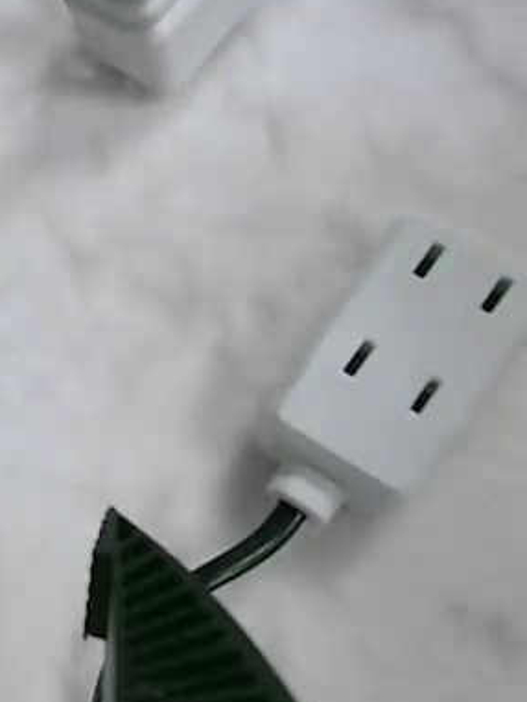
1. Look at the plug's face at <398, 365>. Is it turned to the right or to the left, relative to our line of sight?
Right.
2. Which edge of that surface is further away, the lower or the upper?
Upper.
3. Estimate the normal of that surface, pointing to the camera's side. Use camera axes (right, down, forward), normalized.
x=0.12, y=-0.32, z=-0.94
